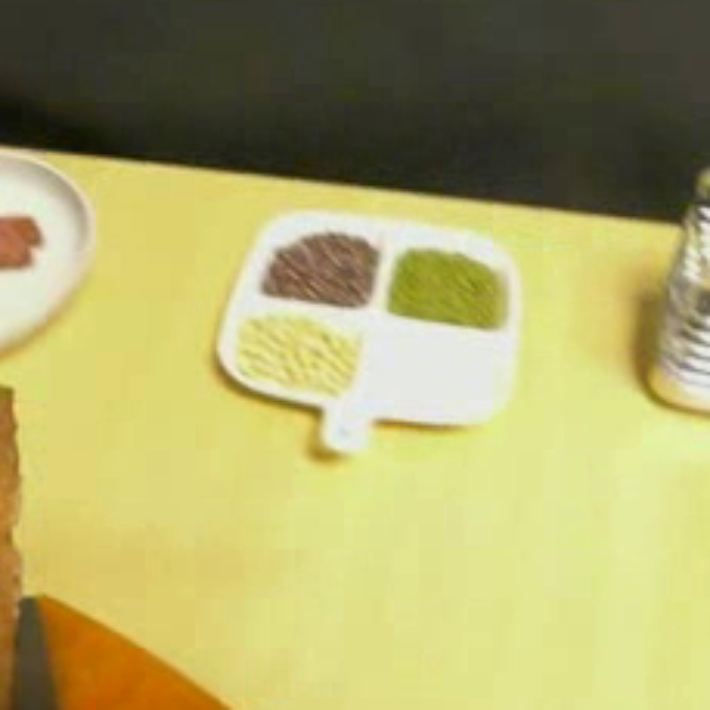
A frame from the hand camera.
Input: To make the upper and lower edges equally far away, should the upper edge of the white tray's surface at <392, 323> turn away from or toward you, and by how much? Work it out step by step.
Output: Normal (right, down, forward): (0.06, -0.66, -0.75)
Result: turn it 44° toward me
